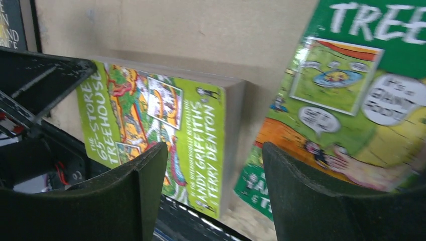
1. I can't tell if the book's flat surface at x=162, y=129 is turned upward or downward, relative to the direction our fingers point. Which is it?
Upward.
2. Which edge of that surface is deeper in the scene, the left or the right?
The left edge.
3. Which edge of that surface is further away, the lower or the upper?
The lower edge.
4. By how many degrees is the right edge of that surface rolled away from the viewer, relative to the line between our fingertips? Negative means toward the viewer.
-29
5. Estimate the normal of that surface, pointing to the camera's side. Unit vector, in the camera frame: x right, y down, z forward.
[-0.50, 0.30, -0.81]
